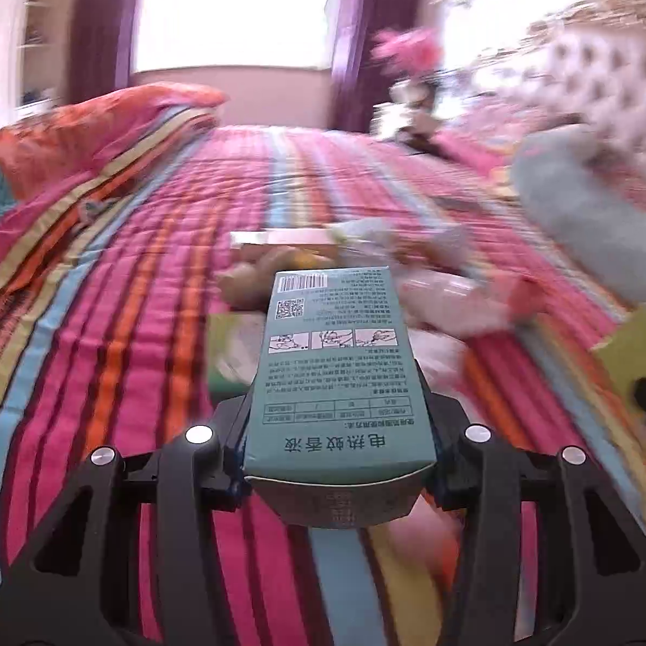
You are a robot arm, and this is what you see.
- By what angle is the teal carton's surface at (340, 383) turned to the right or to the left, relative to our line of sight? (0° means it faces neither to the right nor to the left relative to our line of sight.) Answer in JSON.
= {"direction": "left", "degrees": 4}
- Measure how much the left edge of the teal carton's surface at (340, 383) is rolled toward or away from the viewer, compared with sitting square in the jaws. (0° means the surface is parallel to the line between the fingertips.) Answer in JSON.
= {"direction": "away", "degrees": 4}
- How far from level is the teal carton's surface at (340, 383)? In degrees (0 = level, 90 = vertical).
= 11 deg
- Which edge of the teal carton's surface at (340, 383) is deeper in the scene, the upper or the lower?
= Upper
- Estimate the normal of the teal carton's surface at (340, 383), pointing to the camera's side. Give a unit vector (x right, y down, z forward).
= (-0.09, -0.74, -0.67)
